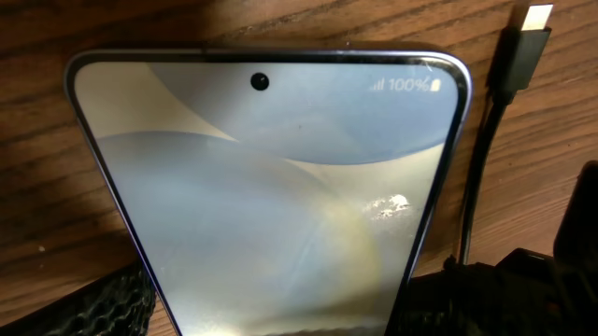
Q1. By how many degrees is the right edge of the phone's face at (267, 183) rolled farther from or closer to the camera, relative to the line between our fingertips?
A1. farther from the camera by 8°

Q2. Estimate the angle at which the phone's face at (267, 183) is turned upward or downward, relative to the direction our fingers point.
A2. downward by 4°

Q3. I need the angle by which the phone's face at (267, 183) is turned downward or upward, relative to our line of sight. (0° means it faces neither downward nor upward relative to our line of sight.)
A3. downward by 33°

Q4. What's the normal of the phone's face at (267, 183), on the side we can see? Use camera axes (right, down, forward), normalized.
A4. x=0.12, y=0.50, z=-0.86

